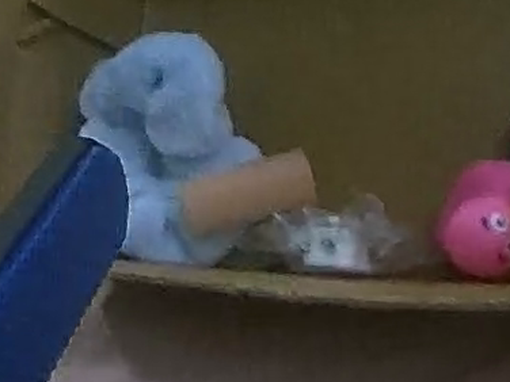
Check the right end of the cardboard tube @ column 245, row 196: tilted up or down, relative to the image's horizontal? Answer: Up.
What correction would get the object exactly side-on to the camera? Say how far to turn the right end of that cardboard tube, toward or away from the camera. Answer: 0°.
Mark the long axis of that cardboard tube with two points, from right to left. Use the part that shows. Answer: column 312, row 175 and column 178, row 216
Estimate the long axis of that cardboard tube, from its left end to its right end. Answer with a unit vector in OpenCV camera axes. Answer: x=0.95, y=-0.31, z=0.02
